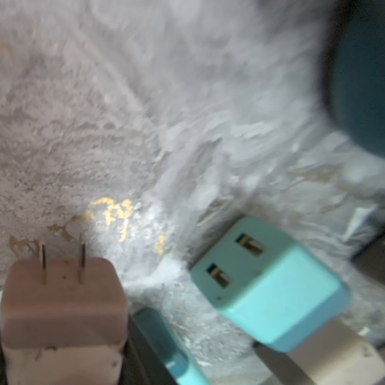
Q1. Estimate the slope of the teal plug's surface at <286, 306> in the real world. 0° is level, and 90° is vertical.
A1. 6 degrees

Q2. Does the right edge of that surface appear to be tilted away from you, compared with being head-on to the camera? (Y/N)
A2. Y

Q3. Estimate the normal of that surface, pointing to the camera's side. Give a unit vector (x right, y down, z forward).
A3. [0.48, 0.32, -0.82]

